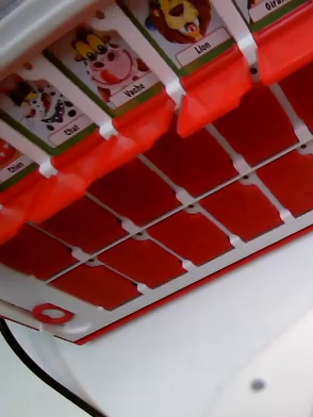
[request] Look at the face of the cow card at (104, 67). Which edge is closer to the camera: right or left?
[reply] Right.
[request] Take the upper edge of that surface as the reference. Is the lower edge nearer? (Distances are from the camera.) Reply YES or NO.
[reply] NO
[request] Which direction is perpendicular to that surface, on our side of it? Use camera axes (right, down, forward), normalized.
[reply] x=-0.09, y=0.66, z=-0.74
